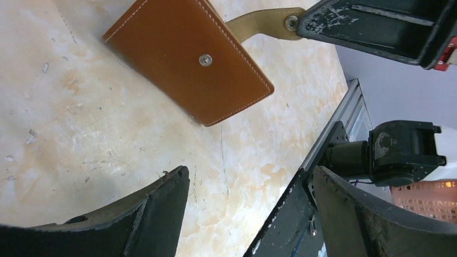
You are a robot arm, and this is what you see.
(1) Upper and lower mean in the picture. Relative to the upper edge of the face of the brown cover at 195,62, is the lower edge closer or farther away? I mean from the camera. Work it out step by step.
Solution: Normal (right, down, forward): (-0.12, 0.72, -0.68)
Result: farther away
